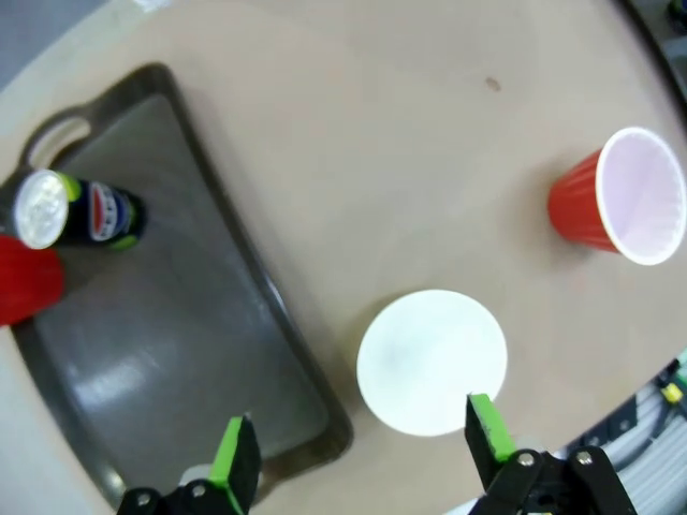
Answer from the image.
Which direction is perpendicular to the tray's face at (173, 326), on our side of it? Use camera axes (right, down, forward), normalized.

[0.01, 0.02, -1.00]

